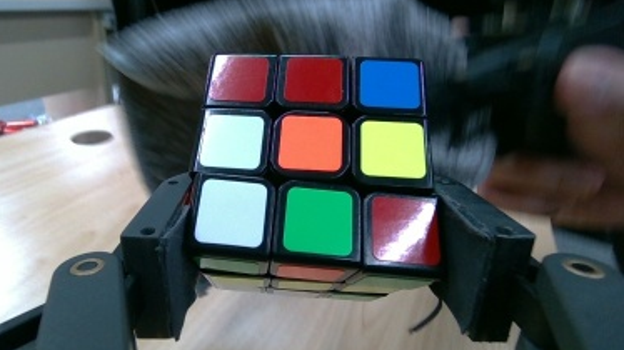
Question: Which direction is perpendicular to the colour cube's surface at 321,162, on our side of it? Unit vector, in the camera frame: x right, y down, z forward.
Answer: x=0.07, y=-0.38, z=-0.92

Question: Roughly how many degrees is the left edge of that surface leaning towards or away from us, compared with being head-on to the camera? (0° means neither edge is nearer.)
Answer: 6° towards us

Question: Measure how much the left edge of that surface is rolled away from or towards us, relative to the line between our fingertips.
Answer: 2° away from us

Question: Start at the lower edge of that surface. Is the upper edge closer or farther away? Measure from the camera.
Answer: farther away

